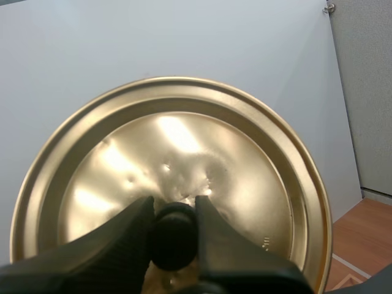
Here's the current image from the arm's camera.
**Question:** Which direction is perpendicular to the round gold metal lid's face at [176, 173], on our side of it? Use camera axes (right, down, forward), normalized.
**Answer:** [0.00, -0.09, -1.00]

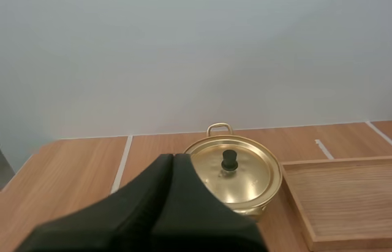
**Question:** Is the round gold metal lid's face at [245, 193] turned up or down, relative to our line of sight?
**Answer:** up

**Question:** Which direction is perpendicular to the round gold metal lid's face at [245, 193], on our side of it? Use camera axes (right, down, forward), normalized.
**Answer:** [-0.01, -0.82, -0.57]

